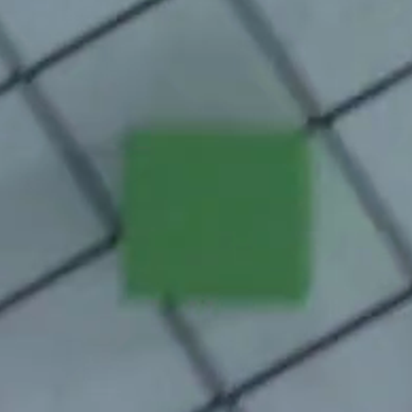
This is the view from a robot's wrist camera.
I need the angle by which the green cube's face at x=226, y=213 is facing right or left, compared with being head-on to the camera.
3° left
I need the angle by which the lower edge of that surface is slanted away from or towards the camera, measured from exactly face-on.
8° towards
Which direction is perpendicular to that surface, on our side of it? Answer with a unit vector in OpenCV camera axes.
[-0.06, -0.15, -0.99]
